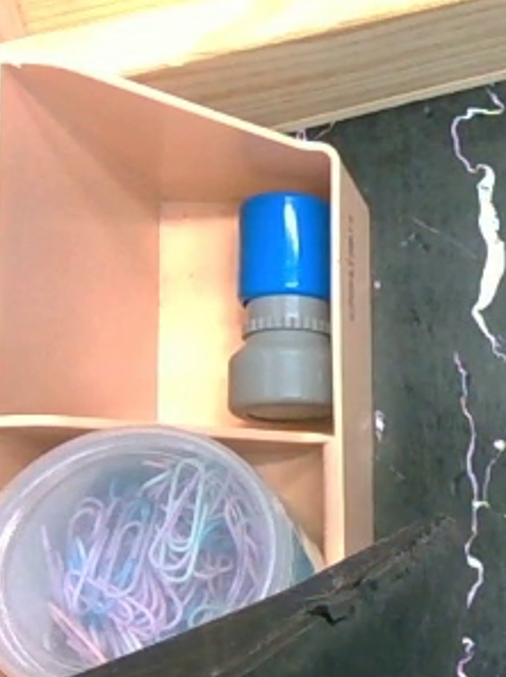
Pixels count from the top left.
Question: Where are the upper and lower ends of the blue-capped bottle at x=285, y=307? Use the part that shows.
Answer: x=287, y=191 and x=284, y=420

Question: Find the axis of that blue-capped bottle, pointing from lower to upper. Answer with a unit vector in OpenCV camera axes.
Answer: (0.03, -0.97, 0.25)

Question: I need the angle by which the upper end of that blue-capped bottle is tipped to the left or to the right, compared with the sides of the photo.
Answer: To the right by 1 degree

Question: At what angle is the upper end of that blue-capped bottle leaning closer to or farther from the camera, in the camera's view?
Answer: Farther from the camera by 16 degrees

